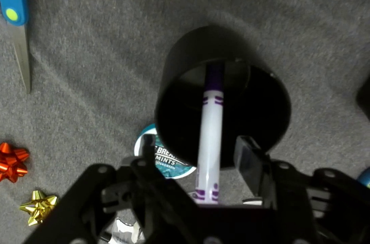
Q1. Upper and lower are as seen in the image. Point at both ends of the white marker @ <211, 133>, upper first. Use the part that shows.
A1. <216, 62> and <205, 204>

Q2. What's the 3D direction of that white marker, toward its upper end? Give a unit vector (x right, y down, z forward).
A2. [0.10, -0.97, 0.22]

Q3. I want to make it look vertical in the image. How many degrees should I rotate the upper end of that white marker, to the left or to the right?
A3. Turn it 5° to the left

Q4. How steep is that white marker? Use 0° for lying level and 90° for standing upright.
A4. 45°

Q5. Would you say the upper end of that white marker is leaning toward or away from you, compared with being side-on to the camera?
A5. Away from me

